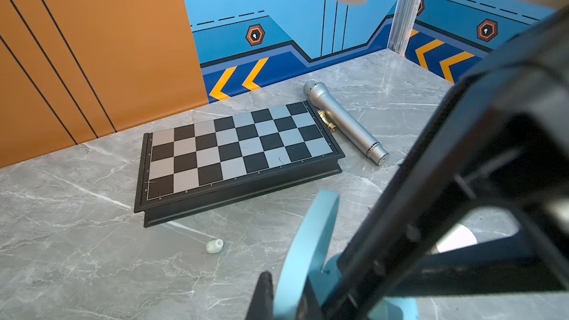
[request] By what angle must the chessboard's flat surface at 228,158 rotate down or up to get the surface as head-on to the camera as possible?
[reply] Turn it down by 44 degrees.
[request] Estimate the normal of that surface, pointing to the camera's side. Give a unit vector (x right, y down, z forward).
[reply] [-0.01, -0.68, -0.73]
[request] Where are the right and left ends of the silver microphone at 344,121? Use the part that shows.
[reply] 385,161 and 305,82
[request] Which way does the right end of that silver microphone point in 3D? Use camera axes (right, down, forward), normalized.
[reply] [0.51, 0.67, -0.54]
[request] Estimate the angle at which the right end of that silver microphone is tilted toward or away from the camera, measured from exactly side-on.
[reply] Toward the camera by 31 degrees.
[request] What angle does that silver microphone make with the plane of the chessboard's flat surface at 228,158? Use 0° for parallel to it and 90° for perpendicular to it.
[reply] 4 degrees.
